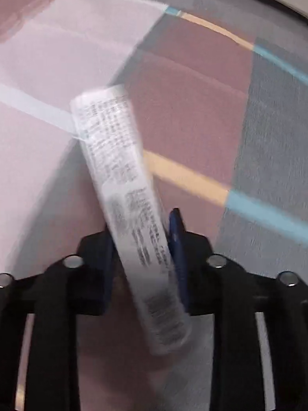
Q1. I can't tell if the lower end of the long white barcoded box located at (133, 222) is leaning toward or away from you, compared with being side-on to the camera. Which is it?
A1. away

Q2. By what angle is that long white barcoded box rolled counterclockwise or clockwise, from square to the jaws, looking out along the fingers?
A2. CCW by 16°

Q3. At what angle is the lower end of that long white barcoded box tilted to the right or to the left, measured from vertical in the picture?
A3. right by 17°

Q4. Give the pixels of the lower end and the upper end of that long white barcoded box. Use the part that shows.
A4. (175, 350) and (97, 89)

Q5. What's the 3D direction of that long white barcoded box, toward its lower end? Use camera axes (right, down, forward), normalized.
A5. (0.26, 0.95, 0.17)

